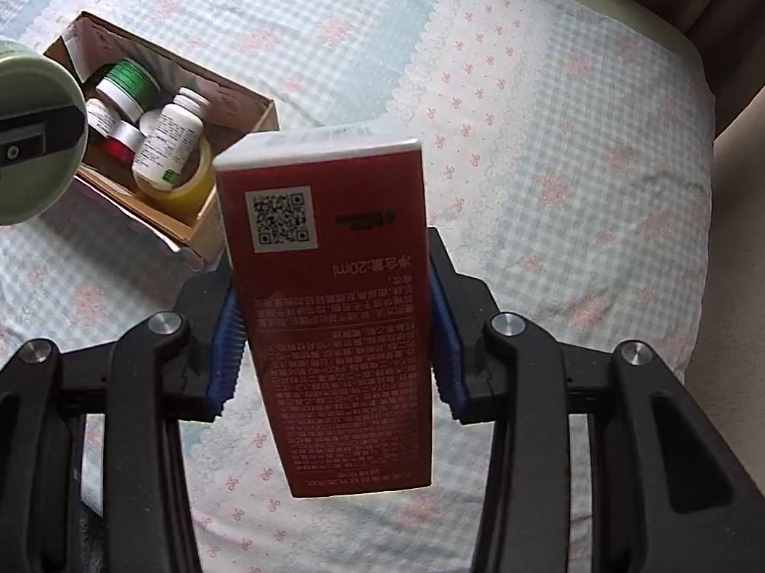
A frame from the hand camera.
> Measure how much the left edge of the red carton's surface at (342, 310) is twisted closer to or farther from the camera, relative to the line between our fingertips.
2 degrees closer
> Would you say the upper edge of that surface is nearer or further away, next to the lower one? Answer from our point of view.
nearer
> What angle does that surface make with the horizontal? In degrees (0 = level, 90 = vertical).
35 degrees
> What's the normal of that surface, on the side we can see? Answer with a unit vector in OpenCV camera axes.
(0.13, 0.46, -0.88)
